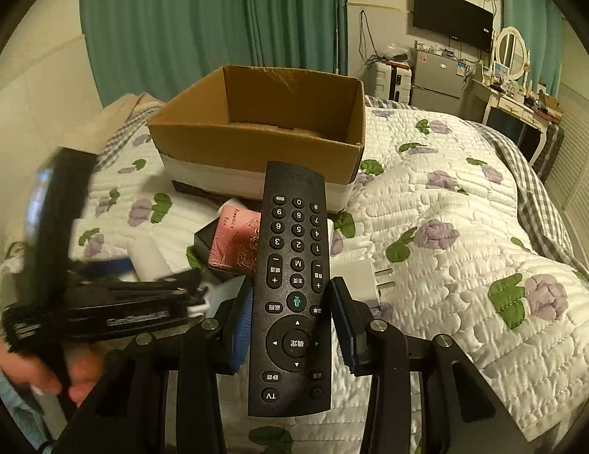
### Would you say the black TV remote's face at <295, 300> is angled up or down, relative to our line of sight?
up

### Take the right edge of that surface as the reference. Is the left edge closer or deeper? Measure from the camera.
closer

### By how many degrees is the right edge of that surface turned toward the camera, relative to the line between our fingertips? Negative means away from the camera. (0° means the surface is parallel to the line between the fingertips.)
-18

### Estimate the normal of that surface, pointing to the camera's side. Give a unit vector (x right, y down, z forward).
x=0.31, y=-0.44, z=-0.84

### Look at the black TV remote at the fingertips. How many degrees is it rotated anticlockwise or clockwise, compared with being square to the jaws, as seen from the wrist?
clockwise by 2 degrees

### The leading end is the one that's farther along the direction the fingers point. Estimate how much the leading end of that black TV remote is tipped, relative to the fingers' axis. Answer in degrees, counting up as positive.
46

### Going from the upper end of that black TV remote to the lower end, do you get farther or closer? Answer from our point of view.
closer

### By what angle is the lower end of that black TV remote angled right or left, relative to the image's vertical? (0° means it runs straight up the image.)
left by 1 degree

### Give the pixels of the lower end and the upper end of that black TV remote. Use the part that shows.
<290, 418> and <296, 162>

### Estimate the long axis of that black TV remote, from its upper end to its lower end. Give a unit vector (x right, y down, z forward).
x=-0.02, y=0.88, z=-0.47

